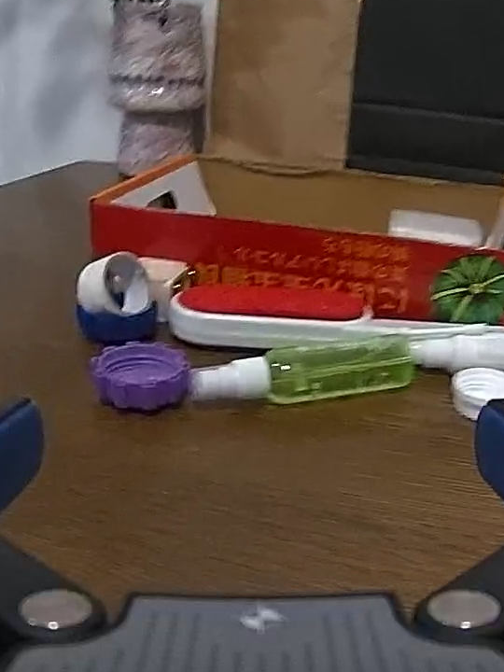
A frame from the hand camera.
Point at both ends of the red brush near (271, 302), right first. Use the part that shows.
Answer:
(365, 307) and (177, 296)
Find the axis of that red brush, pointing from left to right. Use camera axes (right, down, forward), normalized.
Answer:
(1.00, 0.06, -0.01)
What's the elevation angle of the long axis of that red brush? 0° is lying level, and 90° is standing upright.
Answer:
1 degree
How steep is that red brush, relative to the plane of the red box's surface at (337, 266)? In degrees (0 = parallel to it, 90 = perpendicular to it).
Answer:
14 degrees
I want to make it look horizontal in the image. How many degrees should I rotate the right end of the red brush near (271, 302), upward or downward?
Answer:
Turn it 3 degrees upward
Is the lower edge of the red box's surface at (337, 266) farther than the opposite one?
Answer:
Yes
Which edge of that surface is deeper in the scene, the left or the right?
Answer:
The left edge
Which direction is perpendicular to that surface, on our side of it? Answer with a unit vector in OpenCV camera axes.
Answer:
(-0.27, 0.41, -0.87)
